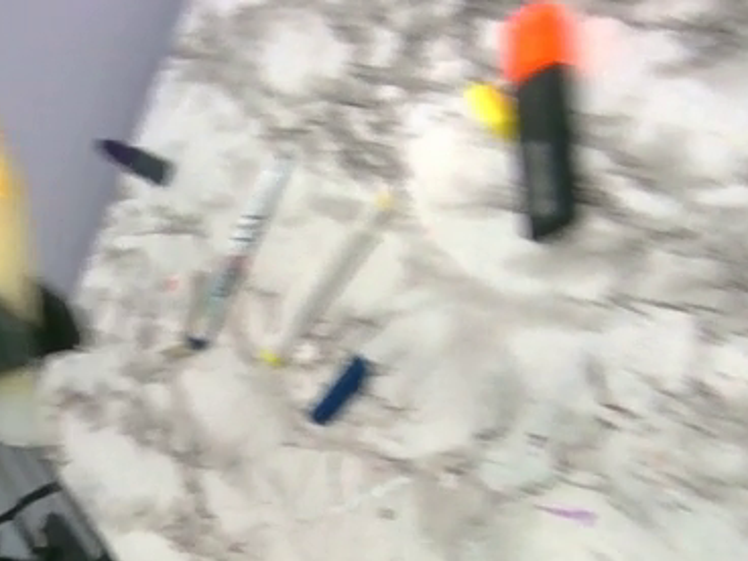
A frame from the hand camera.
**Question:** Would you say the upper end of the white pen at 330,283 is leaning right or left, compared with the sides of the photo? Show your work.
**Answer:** Ends: upper 395,196; lower 269,365
Result: right

